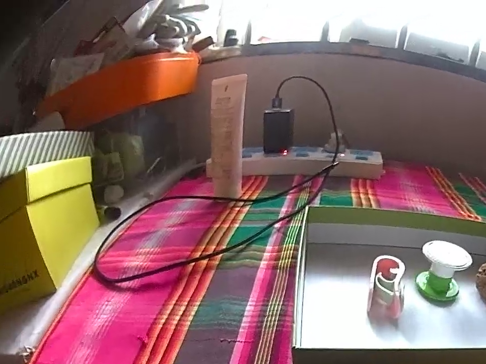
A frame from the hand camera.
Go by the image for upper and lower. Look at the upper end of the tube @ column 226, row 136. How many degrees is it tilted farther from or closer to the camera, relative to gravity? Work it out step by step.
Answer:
Ends: upper column 231, row 75; lower column 226, row 198
Axis, lower to upper (right, down, forward): (-0.04, -0.97, -0.23)
Up: (-0.09, -0.95, -0.31)
Result: 5° farther
